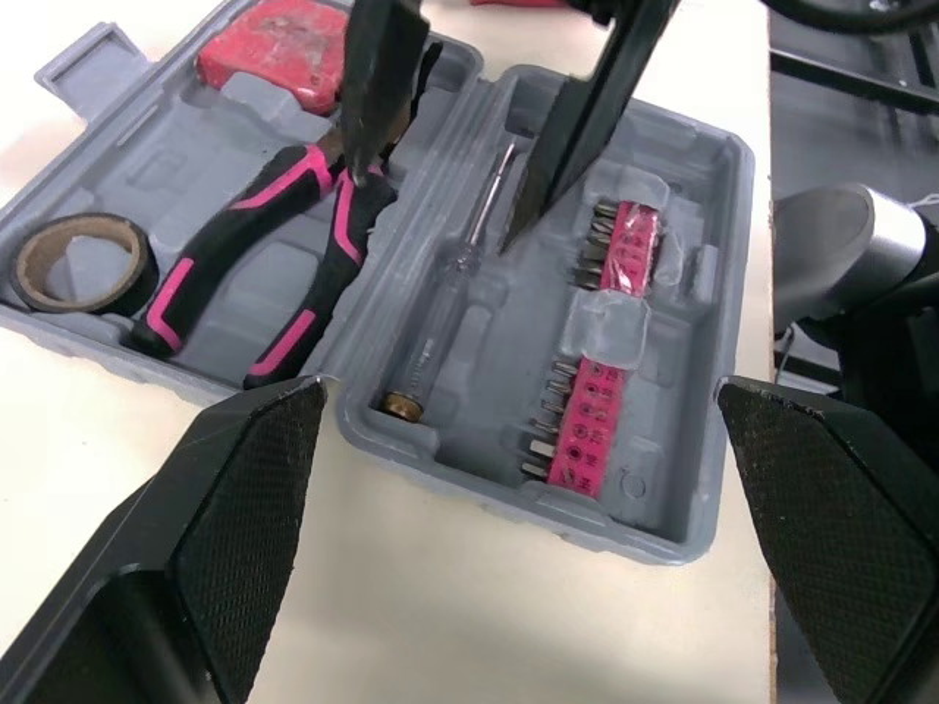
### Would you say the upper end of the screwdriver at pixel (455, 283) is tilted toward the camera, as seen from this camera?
Nope.

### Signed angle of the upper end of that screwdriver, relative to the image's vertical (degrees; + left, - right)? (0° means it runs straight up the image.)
-22

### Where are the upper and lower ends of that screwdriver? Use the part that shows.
(511, 141) and (401, 419)

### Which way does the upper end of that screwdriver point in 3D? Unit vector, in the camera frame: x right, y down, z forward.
(0.30, -0.84, 0.45)

